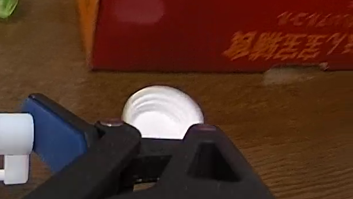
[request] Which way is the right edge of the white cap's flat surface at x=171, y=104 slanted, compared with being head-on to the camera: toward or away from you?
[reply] away
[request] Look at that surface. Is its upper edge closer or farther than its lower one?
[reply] farther
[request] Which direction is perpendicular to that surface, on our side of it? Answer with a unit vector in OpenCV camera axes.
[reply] x=0.31, y=-0.62, z=-0.72
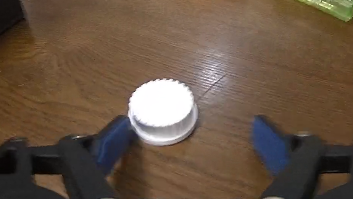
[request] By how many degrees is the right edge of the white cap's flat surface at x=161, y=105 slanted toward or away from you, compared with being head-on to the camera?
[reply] toward by 5°
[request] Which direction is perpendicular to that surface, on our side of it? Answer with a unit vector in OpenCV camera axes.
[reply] x=-0.03, y=-0.65, z=-0.76
